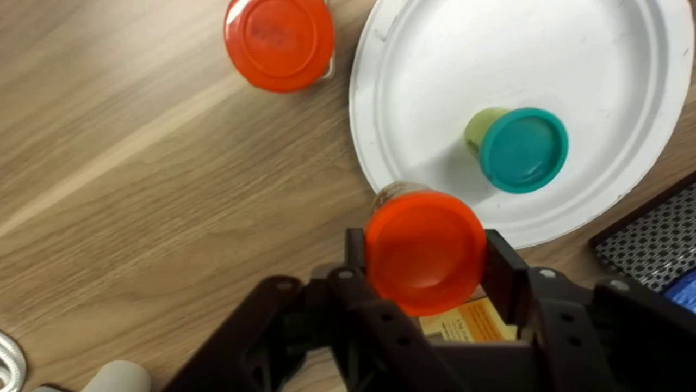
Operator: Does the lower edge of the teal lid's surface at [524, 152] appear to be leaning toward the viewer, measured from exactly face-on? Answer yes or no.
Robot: No
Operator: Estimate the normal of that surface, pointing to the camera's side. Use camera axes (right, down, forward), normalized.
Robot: x=0.04, y=0.37, z=-0.93
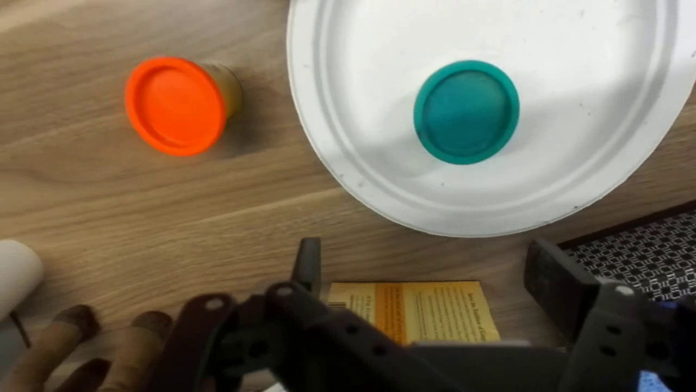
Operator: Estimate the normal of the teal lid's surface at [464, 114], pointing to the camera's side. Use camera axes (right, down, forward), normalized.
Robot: x=-0.09, y=0.39, z=-0.91
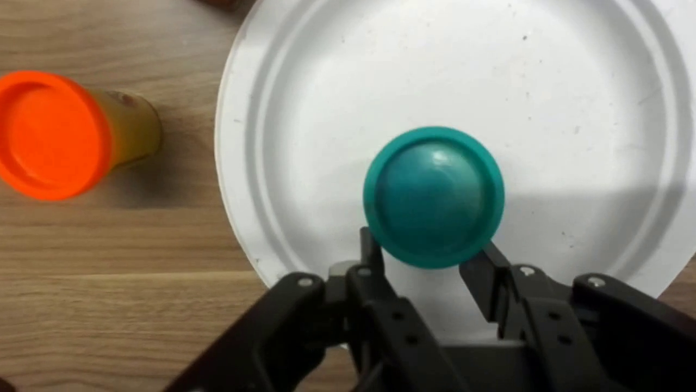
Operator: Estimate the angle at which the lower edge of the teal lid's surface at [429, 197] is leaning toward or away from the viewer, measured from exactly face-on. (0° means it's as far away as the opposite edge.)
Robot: 7° away from the viewer
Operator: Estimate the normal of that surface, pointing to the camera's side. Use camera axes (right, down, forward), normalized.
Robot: x=-0.14, y=0.11, z=-0.98
